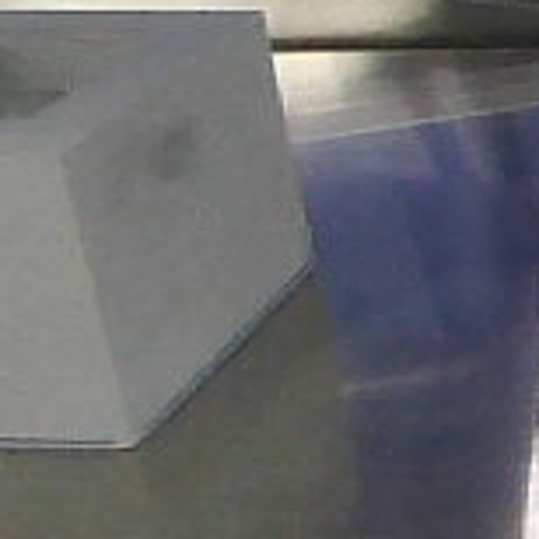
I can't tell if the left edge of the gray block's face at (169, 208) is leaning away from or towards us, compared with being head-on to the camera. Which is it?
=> towards
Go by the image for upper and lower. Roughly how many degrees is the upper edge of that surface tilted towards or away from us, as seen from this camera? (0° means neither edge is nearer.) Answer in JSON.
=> {"direction": "away", "degrees": 1}
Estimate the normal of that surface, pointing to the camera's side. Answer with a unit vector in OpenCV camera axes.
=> [0.87, 0.00, -0.49]
